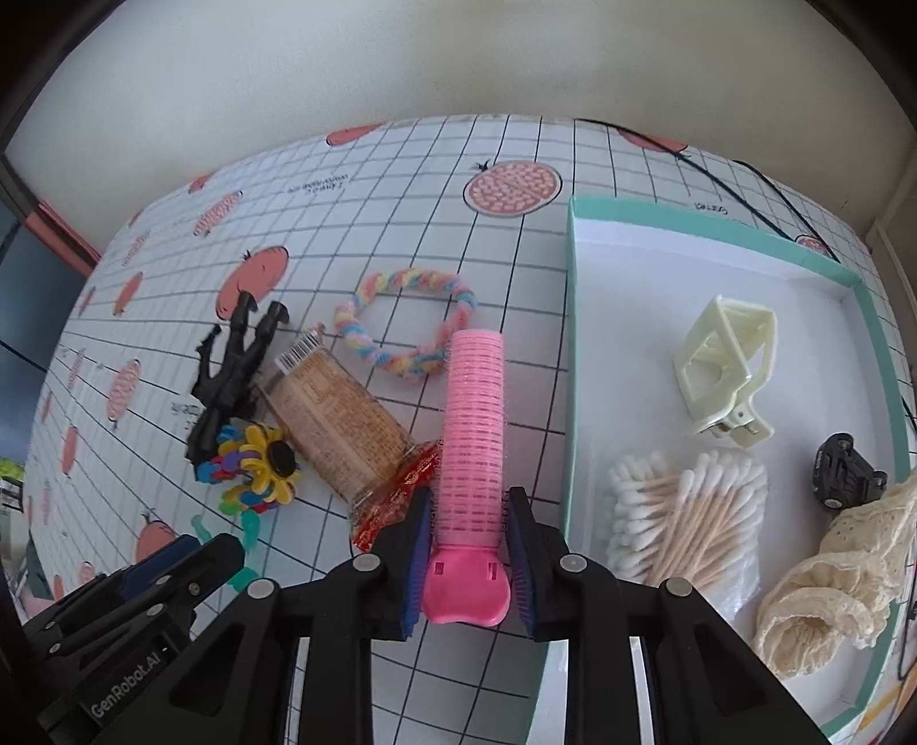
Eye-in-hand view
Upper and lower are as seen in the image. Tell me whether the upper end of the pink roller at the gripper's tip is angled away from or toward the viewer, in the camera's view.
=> away
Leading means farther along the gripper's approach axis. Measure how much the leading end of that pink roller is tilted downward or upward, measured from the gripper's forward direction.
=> 55 degrees up
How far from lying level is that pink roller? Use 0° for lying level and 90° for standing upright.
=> 1 degree
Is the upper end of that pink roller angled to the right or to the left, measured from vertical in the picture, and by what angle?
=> 3 degrees right
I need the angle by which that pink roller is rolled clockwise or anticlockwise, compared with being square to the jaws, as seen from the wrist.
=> 4 degrees clockwise
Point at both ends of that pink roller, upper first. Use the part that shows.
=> (479, 330) and (464, 625)
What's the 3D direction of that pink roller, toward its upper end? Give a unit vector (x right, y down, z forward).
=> x=0.06, y=-0.90, z=0.42
